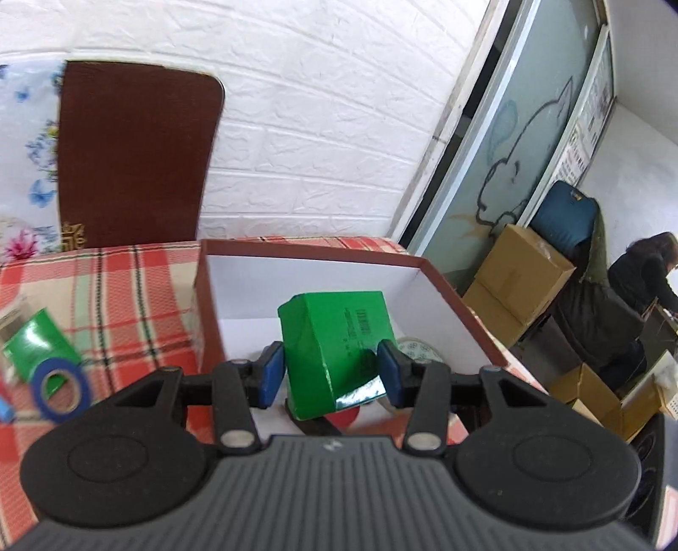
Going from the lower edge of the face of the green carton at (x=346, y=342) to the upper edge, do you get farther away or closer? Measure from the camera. Farther away.
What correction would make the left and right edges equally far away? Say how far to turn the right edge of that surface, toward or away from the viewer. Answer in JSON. {"turn": "toward", "degrees": 31}
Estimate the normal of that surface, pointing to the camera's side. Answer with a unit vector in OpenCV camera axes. (0.47, -0.44, -0.77)
